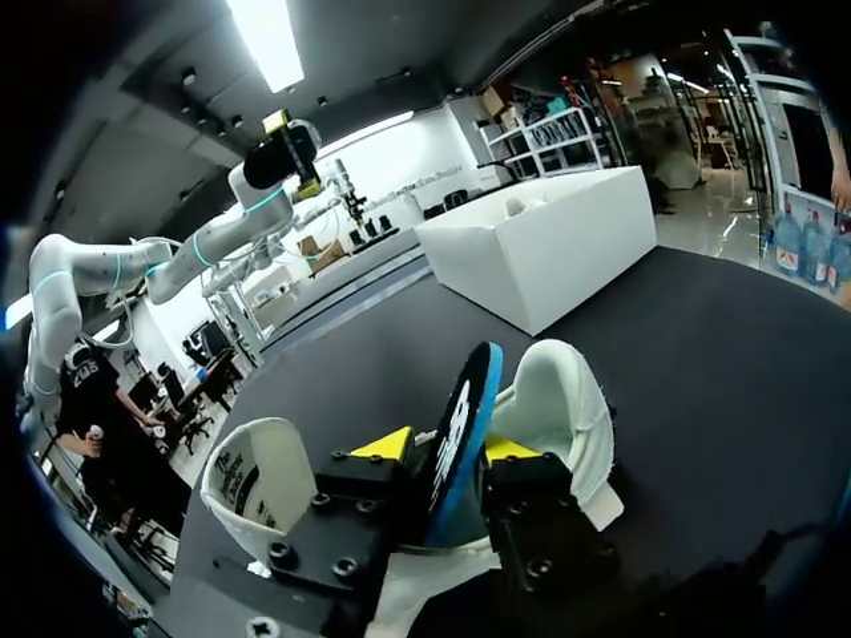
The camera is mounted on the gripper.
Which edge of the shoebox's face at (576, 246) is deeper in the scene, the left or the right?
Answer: Right.
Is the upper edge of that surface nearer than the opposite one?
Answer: Yep.
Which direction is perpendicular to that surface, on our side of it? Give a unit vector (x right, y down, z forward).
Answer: x=0.28, y=0.34, z=-0.90
